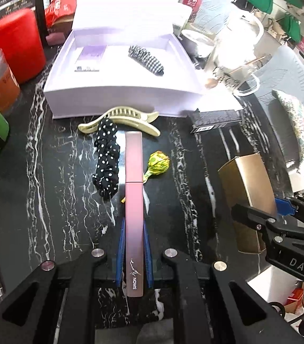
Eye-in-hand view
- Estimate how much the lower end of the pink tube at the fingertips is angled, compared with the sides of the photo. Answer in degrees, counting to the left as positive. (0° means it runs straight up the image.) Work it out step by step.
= Ends: lower (134, 297); upper (134, 131)
Result: 0
